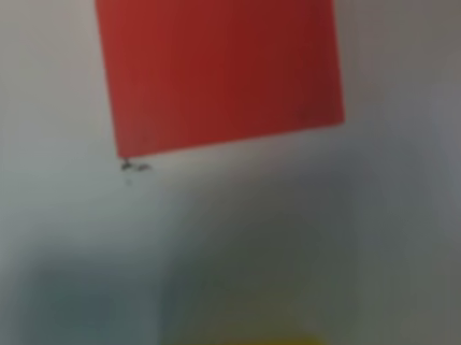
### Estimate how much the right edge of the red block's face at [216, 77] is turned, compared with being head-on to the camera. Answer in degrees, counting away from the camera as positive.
4

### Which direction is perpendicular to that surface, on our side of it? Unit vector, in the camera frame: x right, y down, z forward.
x=0.09, y=0.03, z=-1.00

